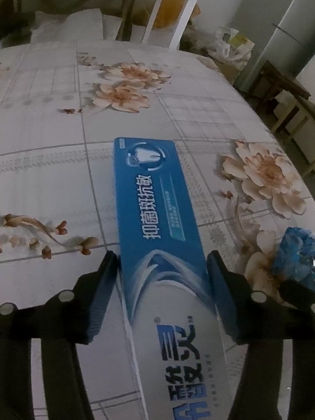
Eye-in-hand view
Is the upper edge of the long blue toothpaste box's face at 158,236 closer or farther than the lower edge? farther
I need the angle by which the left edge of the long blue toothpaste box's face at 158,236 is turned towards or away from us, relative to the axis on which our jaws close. 9° towards
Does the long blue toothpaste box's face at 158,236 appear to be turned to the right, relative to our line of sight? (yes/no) yes
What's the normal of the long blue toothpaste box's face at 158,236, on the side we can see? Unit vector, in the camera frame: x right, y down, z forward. [0.17, -0.47, -0.87]
